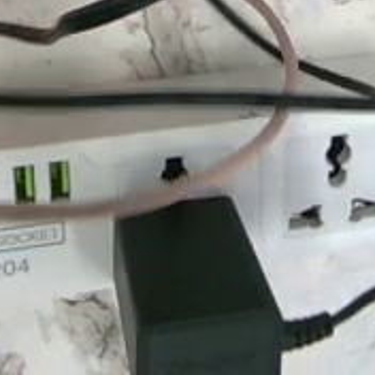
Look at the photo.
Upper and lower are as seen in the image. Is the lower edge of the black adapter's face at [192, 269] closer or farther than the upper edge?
Closer
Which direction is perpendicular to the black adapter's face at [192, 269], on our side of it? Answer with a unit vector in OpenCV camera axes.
[0.04, -0.84, -0.53]
